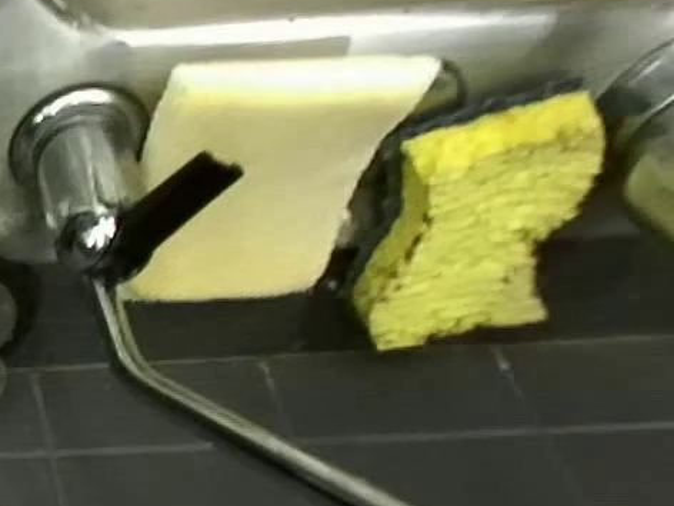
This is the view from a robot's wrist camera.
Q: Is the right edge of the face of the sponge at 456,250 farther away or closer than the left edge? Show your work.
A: Normal (right, down, forward): x=0.32, y=0.68, z=-0.66
Result: Farther away
